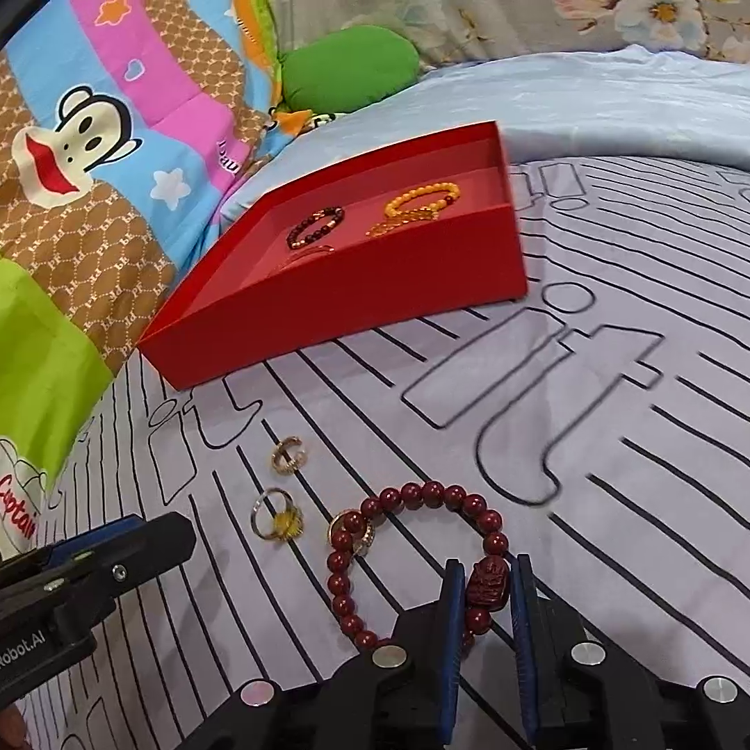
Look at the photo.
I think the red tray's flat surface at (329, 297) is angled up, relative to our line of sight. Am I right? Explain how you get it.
Normal (right, down, forward): x=-0.13, y=0.73, z=-0.68
Result: no

